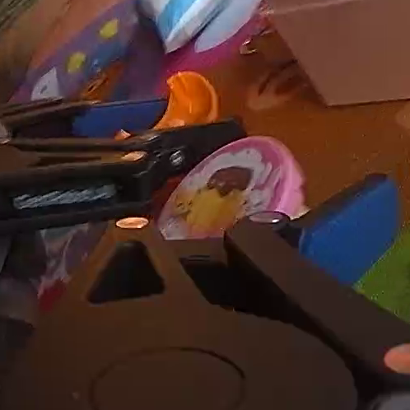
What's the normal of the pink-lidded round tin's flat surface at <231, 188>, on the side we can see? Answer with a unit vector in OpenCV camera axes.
x=-0.62, y=-0.60, z=-0.50

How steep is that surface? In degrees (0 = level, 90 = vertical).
0 deg

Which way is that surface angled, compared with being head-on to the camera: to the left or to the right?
To the left

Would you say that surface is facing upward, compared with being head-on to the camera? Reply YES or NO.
YES

